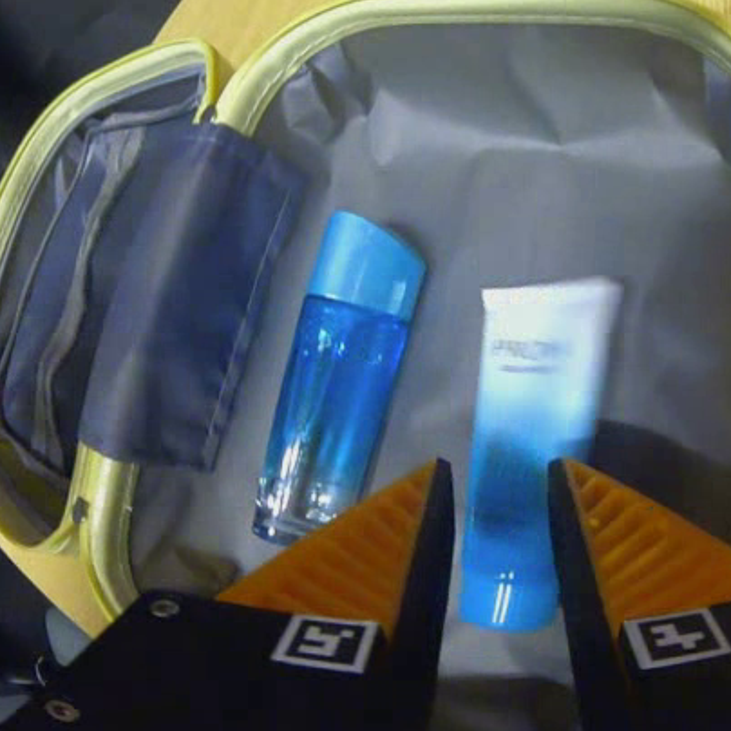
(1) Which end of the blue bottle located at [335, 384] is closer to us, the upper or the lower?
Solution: upper
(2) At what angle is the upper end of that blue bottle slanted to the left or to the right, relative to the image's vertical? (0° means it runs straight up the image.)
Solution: 16° right
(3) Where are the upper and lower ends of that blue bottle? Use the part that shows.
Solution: [385, 221] and [294, 546]
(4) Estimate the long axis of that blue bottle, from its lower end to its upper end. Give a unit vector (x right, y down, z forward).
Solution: (0.25, -0.96, -0.08)
